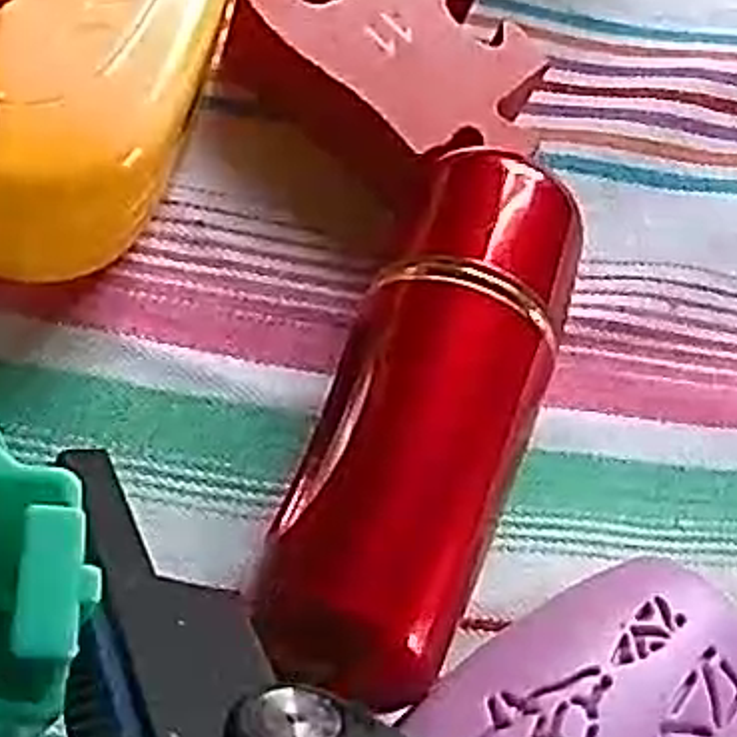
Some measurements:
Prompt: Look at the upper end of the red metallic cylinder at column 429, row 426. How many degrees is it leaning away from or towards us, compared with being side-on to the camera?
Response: Away from us by 27 degrees

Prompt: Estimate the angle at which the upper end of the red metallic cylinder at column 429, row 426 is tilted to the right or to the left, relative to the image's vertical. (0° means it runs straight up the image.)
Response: To the right by 19 degrees

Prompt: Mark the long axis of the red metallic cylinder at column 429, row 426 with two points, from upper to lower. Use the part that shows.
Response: column 508, row 154 and column 328, row 691

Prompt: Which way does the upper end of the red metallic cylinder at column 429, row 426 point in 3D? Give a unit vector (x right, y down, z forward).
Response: (0.30, -0.84, 0.46)

